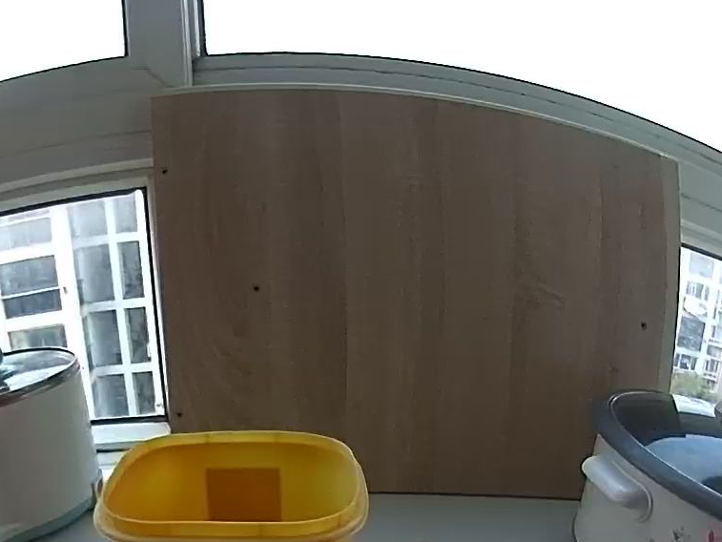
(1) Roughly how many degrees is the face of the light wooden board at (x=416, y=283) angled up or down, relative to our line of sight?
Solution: 0°.
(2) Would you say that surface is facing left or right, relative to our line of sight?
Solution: Right.
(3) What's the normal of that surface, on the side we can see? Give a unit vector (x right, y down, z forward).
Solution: x=0.15, y=-0.02, z=-0.99
